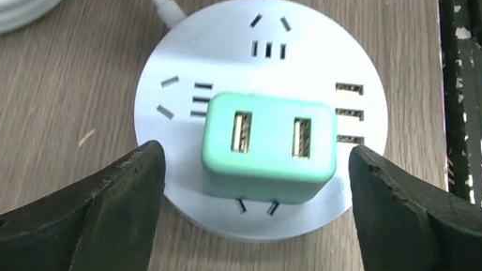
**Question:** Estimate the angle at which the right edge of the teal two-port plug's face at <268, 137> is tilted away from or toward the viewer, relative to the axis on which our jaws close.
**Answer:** Away from the viewer by 4°

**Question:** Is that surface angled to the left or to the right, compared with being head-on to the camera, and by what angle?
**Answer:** To the right by 5°

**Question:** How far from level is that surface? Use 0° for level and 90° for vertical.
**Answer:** 2°

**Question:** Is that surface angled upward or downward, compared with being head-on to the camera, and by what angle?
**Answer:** Upward by 17°

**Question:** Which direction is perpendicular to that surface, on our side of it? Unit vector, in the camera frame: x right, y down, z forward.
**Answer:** x=0.02, y=-0.29, z=-0.96

